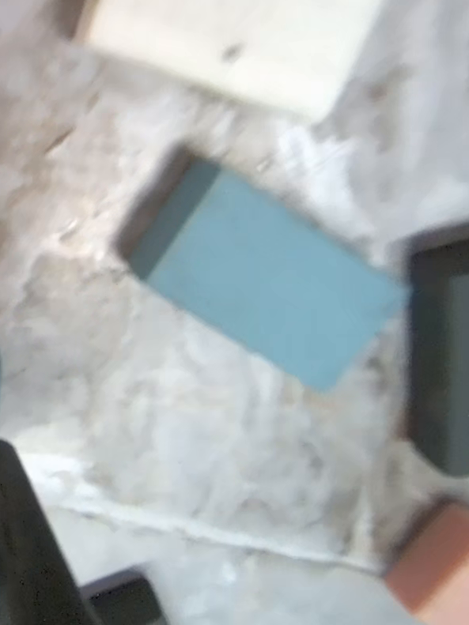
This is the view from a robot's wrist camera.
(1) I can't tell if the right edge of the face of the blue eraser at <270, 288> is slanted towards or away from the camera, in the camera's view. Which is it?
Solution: away
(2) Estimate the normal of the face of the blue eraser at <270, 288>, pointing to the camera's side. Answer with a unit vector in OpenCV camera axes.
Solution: x=0.47, y=0.45, z=-0.76
